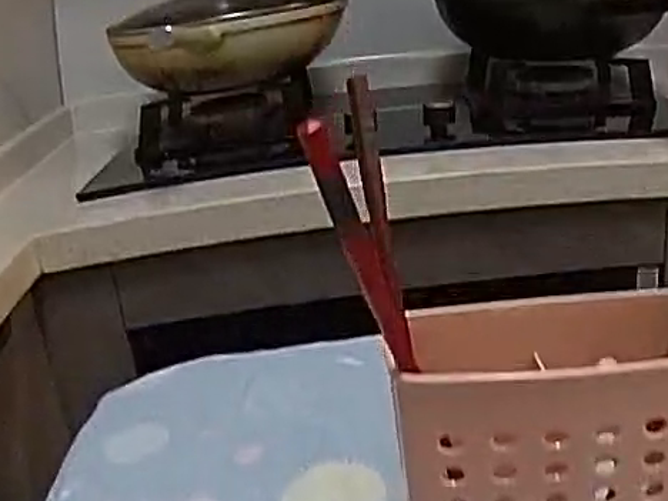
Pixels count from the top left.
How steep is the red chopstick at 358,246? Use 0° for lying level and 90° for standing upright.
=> 68°
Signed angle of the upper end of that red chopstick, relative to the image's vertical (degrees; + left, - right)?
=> 24
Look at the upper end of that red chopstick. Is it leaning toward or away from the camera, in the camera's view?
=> Toward the camera
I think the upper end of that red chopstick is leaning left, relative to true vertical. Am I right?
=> Yes
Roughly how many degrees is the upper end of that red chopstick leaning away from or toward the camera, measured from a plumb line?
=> 16° toward the camera
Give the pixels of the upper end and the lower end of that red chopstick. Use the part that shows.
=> 305,119 and 415,372
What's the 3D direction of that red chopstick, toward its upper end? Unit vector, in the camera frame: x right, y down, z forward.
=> [-0.36, -0.75, -0.55]
